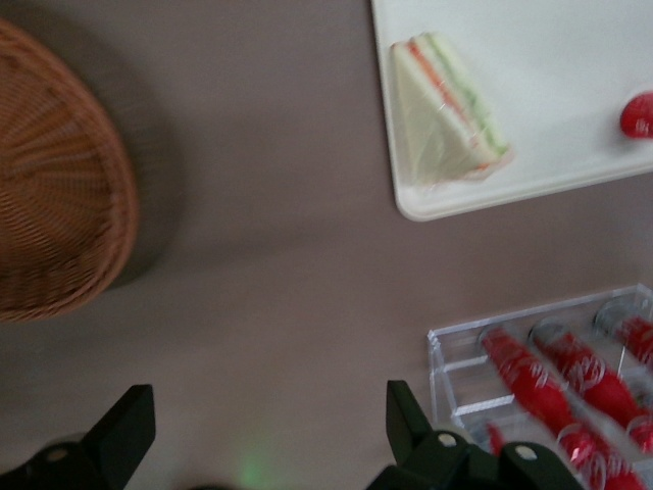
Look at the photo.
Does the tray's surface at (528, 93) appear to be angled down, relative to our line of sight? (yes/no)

Yes.

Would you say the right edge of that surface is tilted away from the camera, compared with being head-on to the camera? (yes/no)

Yes.

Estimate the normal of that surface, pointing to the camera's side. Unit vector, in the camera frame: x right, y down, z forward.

x=0.11, y=0.43, z=-0.90

